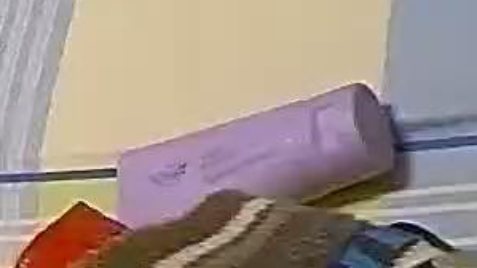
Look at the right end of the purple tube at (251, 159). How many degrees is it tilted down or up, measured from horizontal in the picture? 13 deg up
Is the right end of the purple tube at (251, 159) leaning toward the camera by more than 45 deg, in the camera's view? no
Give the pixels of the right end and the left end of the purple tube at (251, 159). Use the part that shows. (392, 127) and (111, 190)
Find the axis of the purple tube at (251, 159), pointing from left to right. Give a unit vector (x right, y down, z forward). (0.81, -0.19, -0.56)
